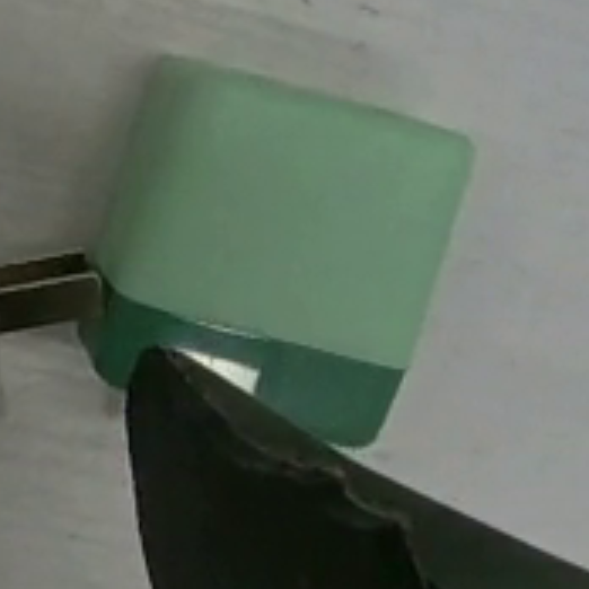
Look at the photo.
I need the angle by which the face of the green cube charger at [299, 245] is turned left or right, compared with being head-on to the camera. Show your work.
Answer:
Normal (right, down, forward): x=0.32, y=0.21, z=-0.92
Result: 19 degrees right
